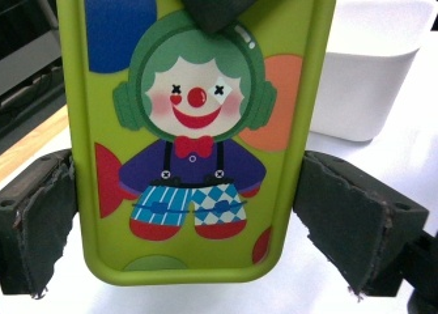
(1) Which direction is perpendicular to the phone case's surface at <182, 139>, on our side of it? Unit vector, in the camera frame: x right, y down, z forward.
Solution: (0.21, 0.38, -0.90)
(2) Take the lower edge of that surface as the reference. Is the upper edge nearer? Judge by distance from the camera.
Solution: yes
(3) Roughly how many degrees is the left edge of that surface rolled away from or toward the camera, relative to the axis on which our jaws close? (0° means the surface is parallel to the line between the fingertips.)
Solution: toward by 1°
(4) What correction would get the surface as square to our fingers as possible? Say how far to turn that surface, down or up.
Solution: turn it up by 5°
